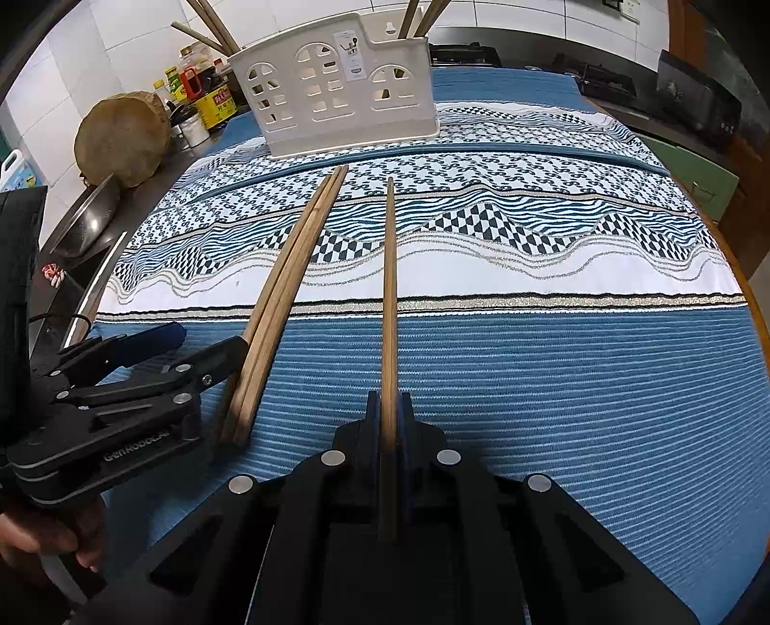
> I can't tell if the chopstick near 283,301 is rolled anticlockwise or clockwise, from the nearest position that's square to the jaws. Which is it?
clockwise
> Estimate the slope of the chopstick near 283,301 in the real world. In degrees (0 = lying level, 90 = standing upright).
1 deg
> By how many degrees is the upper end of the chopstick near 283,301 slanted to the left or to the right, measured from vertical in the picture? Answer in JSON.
{"direction": "right", "degrees": 21}
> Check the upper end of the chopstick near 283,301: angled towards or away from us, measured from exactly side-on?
away
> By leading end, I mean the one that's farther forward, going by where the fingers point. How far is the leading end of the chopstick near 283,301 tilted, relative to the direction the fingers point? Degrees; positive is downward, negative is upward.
-47
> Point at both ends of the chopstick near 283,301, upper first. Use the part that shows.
345,164 and 238,444
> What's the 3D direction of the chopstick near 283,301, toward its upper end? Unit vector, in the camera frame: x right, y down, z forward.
[0.16, -0.85, 0.51]
